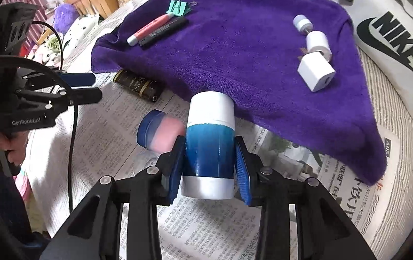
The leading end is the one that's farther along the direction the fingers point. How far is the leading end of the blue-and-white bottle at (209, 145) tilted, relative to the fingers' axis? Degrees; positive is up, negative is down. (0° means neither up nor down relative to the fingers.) 47
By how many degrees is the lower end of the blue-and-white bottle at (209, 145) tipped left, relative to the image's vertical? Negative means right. 3
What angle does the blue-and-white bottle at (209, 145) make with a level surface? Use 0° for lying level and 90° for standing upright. 3°
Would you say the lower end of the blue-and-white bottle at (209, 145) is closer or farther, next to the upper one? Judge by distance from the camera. closer
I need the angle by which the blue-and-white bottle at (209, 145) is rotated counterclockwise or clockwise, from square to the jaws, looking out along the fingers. clockwise by 4°
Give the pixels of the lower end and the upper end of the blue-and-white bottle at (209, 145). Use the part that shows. (206, 199) and (212, 91)
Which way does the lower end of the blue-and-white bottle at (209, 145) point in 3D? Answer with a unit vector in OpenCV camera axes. [-0.06, 0.95, -0.29]
